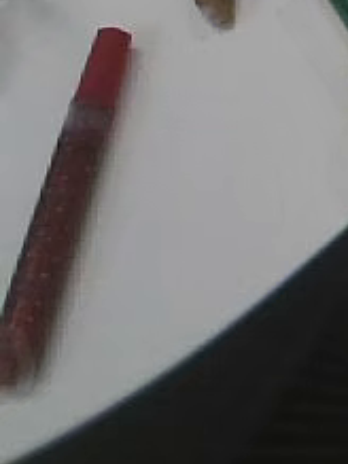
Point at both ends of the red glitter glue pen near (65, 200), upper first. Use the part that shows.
(119, 29) and (7, 387)
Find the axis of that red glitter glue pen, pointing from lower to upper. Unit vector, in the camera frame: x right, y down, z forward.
(0.17, -0.90, 0.40)
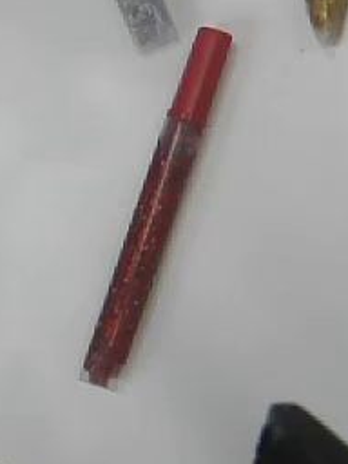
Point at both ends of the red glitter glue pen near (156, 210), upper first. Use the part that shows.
(216, 29) and (98, 385)
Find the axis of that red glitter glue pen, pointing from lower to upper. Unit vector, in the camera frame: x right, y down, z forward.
(0.31, -0.95, -0.04)
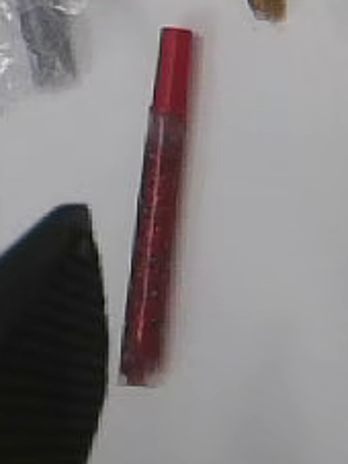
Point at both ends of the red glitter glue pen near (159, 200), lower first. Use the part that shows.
(138, 385) and (178, 28)
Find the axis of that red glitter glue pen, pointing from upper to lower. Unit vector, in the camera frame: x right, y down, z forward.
(-0.09, 0.99, 0.11)
